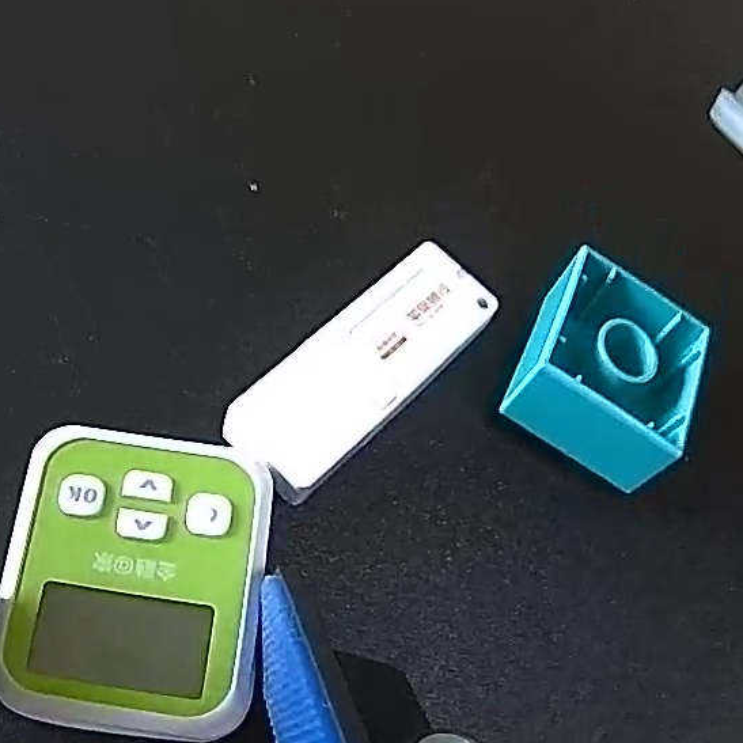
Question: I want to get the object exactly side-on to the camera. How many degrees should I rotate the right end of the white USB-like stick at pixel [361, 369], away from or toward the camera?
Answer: turn it 31° toward the camera

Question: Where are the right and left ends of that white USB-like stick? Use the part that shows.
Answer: [467, 265] and [252, 471]

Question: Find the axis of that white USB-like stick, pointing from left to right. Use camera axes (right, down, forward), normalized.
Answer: (0.62, -0.60, 0.51)

